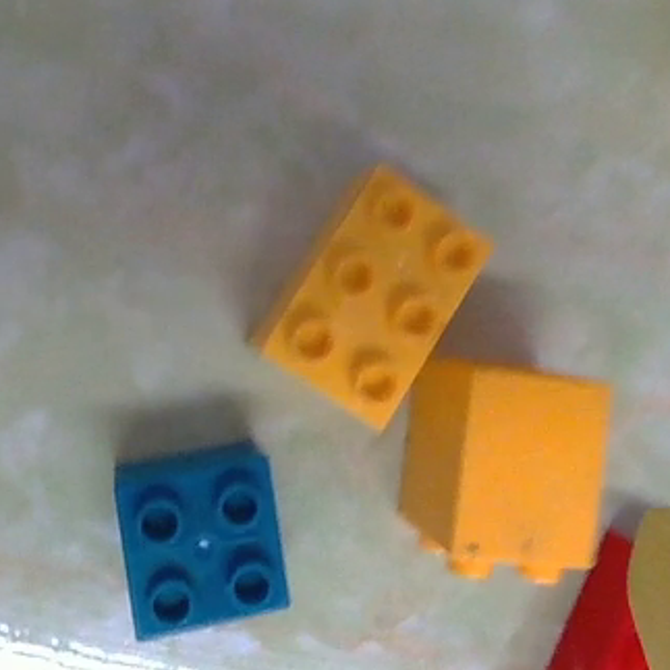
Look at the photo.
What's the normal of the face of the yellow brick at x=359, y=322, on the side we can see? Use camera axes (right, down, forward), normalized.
(0.22, 0.07, -0.97)

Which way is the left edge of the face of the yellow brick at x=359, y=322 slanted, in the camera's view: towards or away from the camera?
Towards

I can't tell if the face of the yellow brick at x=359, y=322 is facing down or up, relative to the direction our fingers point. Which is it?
Up

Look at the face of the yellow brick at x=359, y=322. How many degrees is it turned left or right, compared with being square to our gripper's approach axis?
Right by 11°

